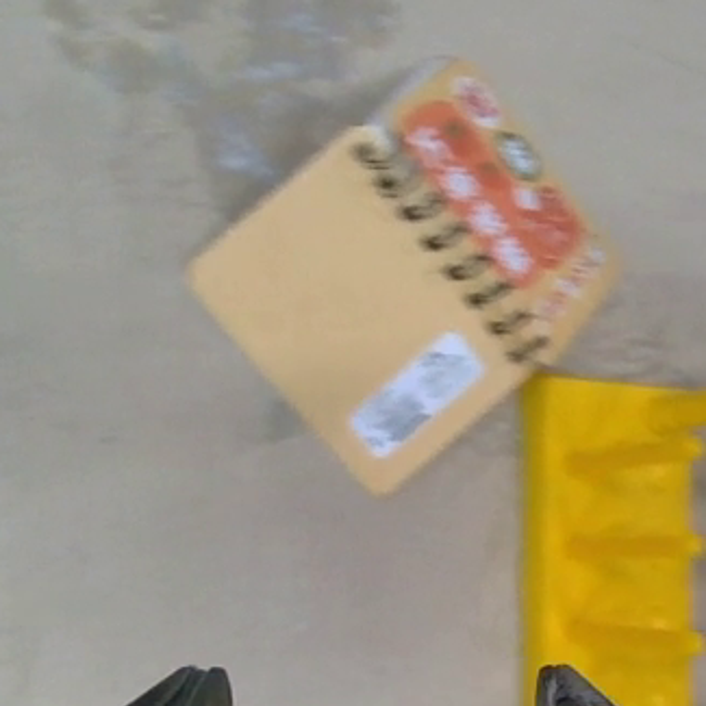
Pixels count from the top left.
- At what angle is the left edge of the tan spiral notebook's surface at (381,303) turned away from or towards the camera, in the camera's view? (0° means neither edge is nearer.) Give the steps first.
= Normal (right, down, forward): (0.11, 0.08, -0.99)
Result: 8° towards
